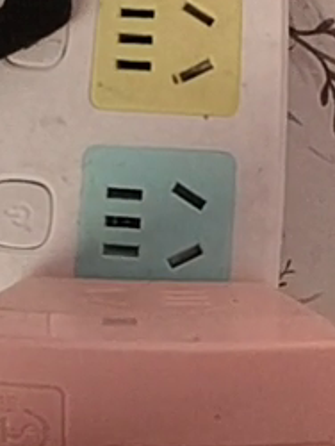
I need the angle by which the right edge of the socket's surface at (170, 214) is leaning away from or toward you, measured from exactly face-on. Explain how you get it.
Normal (right, down, forward): [-0.08, -0.16, -0.98]
Result: 4° toward.
